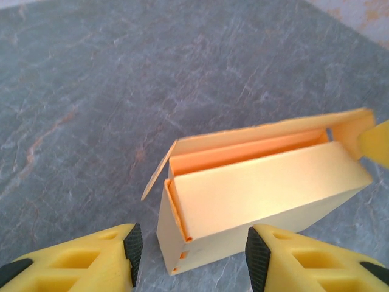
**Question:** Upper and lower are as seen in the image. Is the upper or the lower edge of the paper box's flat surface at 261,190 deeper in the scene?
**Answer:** upper

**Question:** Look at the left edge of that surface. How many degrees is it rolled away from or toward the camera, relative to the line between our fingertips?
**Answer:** 13° toward

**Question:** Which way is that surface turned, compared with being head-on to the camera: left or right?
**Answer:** right

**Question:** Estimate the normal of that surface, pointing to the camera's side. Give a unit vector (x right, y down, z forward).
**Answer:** (0.20, -0.49, -0.85)

